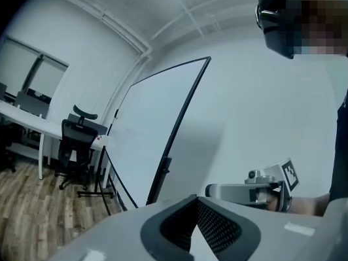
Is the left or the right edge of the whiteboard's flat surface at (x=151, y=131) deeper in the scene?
The left edge.
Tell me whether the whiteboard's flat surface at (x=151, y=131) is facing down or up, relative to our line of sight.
Up.
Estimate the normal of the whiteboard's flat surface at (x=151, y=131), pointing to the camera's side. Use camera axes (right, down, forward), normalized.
x=-0.65, y=-0.37, z=-0.66
